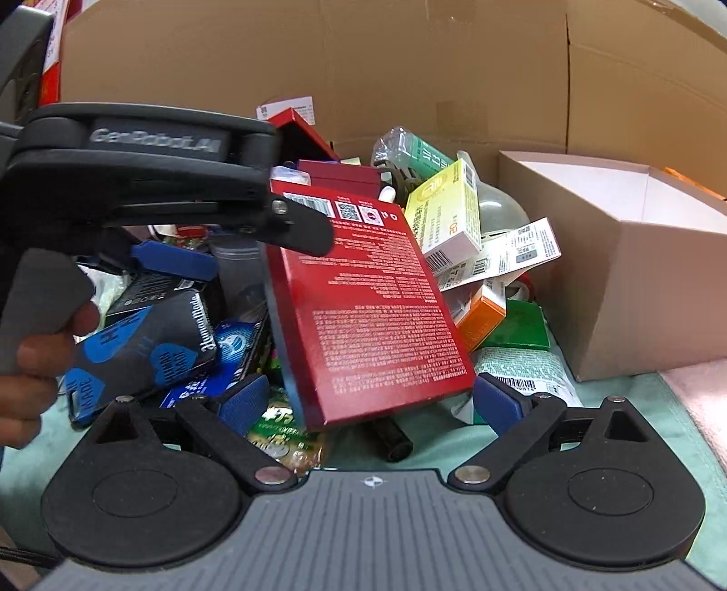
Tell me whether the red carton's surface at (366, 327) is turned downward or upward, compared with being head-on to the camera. upward
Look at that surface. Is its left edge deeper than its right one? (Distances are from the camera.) no
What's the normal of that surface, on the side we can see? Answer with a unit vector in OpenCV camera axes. [0.49, -0.52, -0.70]
